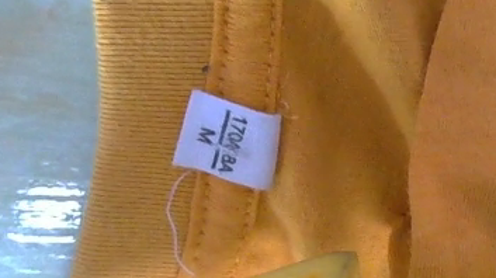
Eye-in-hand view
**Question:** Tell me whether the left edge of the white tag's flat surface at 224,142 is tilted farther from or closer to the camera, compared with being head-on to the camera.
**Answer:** Farther

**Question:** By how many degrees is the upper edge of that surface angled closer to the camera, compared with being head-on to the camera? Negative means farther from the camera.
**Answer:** 22

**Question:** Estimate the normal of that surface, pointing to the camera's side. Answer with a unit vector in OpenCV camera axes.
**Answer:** (-0.17, 0.35, -0.92)

